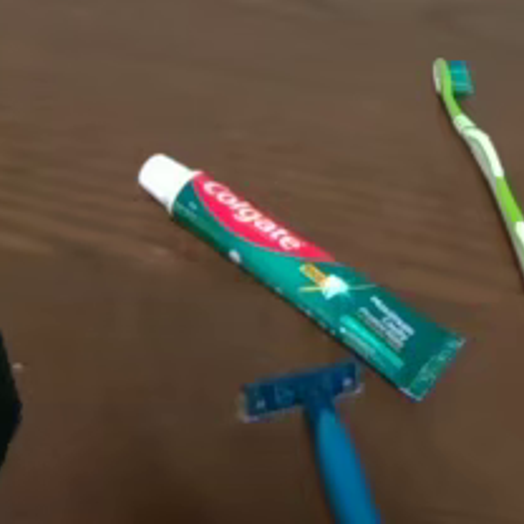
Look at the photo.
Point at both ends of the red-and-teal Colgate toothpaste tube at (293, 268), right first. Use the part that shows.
(445, 372) and (145, 165)
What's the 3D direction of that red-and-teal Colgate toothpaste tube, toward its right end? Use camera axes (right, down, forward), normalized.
(0.77, 0.53, -0.36)
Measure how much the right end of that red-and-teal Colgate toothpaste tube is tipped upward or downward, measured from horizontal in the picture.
down by 35 deg
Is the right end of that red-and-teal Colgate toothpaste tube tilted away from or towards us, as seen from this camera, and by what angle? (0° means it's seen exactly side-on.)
towards by 20 deg
